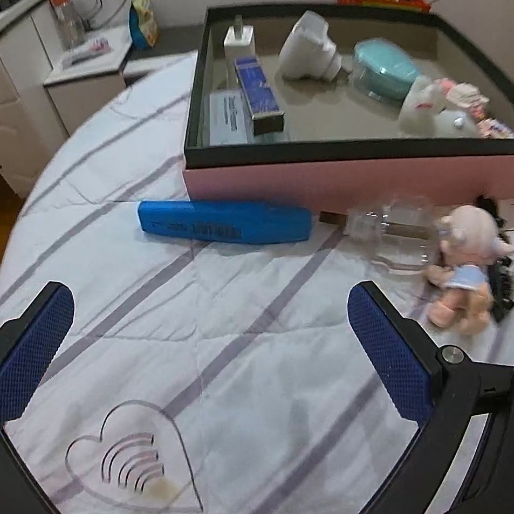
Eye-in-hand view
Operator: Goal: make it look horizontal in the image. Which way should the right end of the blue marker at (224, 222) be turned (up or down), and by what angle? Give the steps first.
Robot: Ends: right (311, 226); left (137, 217)
Result: turn it up by 3°
